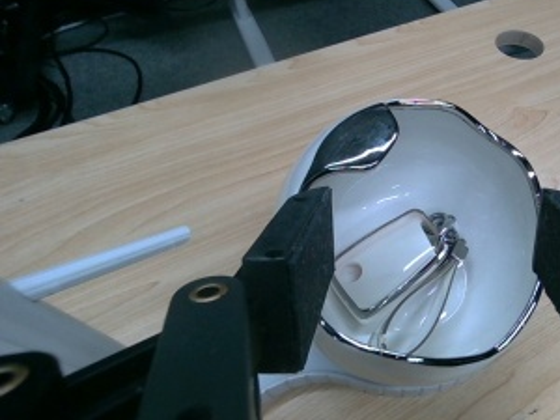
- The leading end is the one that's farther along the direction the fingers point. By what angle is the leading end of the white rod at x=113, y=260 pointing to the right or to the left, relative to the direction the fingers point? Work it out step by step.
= Ends: right x=190, y=232; left x=15, y=294
Axis, left to right (right, down, forward): x=0.63, y=-0.24, z=0.74
Fingers: x=0.26, y=-0.33, z=0.91
Result: Right by 24 degrees.
